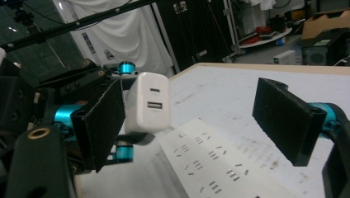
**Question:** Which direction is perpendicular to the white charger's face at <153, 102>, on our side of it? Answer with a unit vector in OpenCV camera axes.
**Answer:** (0.37, -0.36, -0.85)

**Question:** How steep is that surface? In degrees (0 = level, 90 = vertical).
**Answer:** 58°.

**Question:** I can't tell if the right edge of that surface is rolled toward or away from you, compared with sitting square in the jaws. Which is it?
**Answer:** Away from me.

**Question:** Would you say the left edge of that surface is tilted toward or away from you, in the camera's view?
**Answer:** Toward me.

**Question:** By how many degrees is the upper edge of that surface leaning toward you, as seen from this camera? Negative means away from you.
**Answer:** -21

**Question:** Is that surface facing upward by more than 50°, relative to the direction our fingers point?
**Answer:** No.

